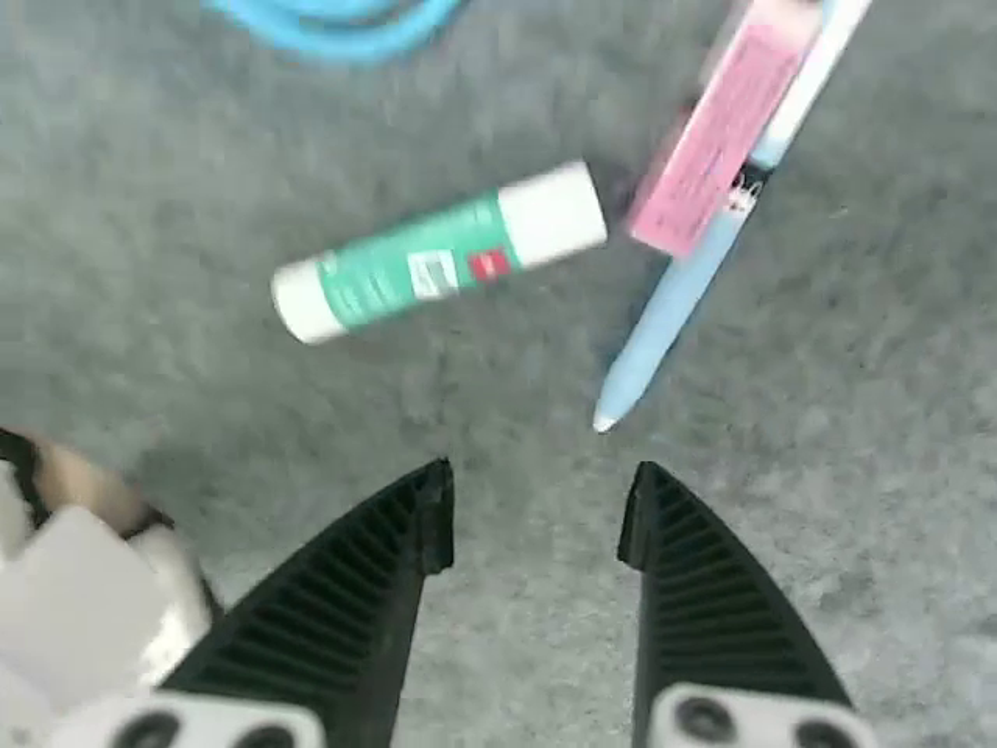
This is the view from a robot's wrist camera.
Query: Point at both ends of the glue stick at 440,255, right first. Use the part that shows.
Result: 597,196 and 279,315
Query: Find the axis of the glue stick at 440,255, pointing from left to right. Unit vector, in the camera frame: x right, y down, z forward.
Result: (0.93, -0.33, -0.14)
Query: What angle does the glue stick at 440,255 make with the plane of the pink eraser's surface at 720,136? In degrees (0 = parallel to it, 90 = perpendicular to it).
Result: 7 degrees
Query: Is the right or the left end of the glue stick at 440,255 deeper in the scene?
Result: left
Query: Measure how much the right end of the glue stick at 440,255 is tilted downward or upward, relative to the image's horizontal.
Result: 21 degrees up
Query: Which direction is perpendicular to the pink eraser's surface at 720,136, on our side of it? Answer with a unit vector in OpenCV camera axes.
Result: (-0.19, 0.24, -0.95)
